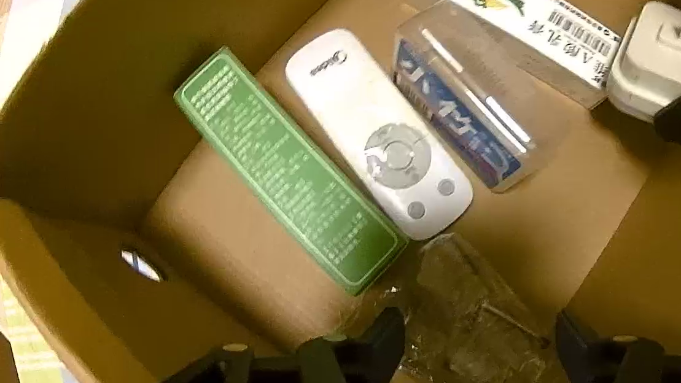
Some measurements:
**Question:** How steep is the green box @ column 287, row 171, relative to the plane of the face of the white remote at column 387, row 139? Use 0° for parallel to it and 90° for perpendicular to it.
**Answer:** 1°

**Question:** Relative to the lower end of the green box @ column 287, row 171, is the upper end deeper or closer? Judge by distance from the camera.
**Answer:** deeper

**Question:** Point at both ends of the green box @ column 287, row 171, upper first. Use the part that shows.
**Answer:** column 202, row 64 and column 379, row 274

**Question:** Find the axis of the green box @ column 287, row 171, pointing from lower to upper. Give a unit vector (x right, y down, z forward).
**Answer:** [-0.66, -0.73, 0.16]

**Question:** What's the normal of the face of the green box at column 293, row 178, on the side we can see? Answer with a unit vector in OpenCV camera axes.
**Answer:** [-0.06, -0.17, -0.98]

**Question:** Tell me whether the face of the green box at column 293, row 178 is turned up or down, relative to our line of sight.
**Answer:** up

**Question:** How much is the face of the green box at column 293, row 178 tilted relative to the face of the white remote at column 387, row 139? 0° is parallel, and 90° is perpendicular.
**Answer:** 2°

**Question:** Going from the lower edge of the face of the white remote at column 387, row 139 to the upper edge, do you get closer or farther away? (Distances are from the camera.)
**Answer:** farther away

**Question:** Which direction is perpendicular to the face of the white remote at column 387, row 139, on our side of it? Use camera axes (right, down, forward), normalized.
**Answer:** [-0.09, -0.15, -0.98]

